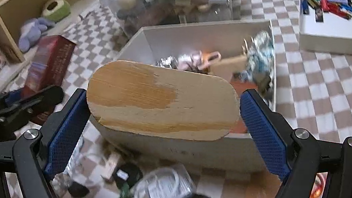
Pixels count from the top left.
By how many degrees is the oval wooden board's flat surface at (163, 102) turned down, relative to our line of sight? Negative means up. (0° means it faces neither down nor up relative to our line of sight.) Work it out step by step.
Normal (right, down, forward): [0.19, 0.07, -0.98]
Result: 5
